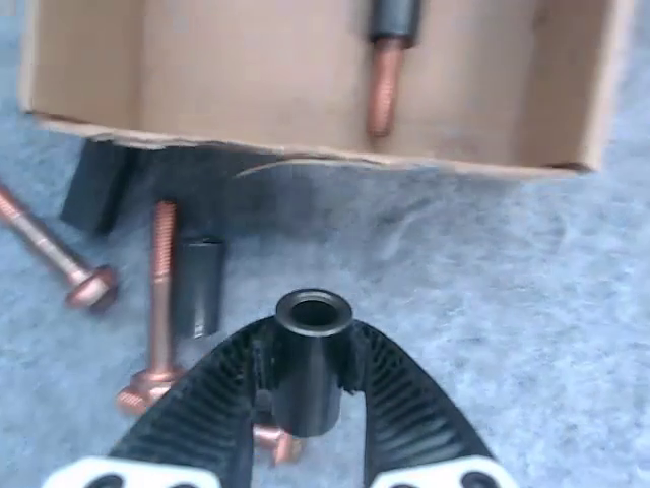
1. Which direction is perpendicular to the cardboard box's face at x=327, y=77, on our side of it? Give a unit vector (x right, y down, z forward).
(-0.09, 0.08, -0.99)
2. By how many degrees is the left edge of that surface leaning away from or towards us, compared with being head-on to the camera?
away by 5 deg
